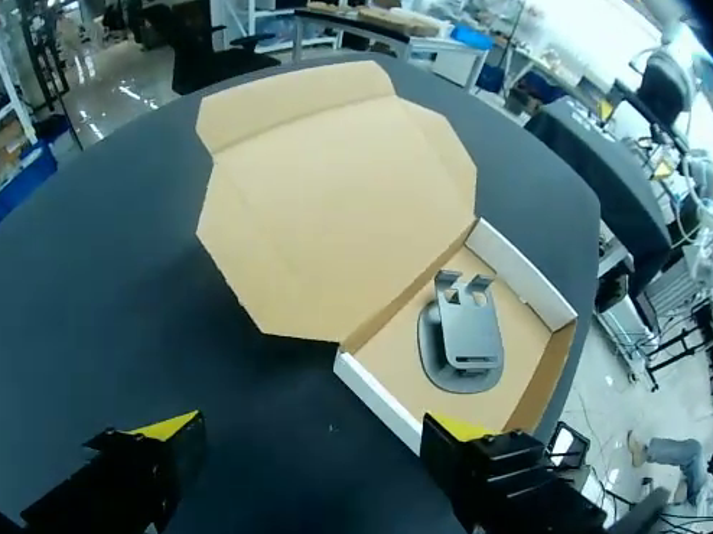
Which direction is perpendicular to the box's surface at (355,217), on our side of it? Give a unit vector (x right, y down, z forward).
(0.55, -0.16, -0.82)
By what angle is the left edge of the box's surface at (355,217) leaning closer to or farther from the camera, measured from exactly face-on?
closer to the camera by 35 deg
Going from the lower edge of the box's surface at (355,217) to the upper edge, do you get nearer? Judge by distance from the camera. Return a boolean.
false
